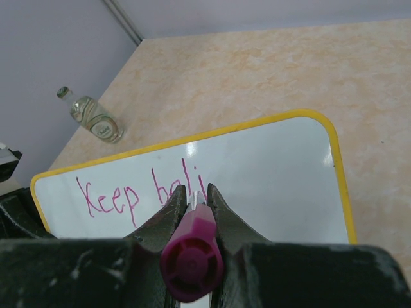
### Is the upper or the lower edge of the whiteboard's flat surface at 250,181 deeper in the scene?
lower

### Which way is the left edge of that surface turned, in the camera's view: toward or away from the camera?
away

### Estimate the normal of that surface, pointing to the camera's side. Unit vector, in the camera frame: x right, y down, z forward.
x=-0.40, y=0.14, z=-0.90

